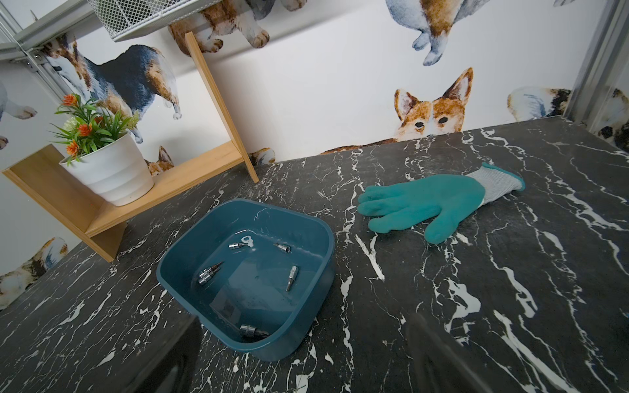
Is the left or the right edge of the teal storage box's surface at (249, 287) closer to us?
The right edge
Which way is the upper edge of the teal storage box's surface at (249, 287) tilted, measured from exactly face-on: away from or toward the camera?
Away from the camera
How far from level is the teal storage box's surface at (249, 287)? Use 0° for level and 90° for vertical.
1 degree
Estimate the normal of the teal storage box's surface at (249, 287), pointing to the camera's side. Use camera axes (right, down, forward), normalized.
x=-0.24, y=-0.77, z=-0.59
